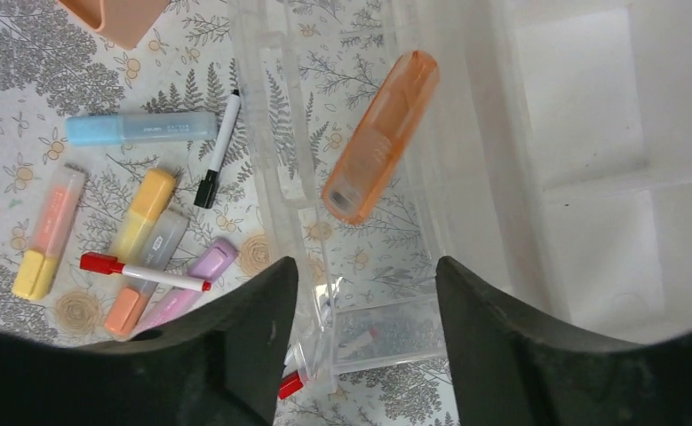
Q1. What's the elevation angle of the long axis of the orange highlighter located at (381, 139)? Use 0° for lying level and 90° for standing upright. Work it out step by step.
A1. Ends: lower (337, 218); upper (428, 54)
Axis, upper to lower (right, down, forward): (-0.47, 0.84, 0.28)
Up: (-0.01, 0.09, -1.00)
Result: 12°

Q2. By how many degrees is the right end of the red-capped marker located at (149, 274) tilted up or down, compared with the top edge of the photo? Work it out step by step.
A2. Ends: right (210, 288); left (80, 259)
Result: down by 13°

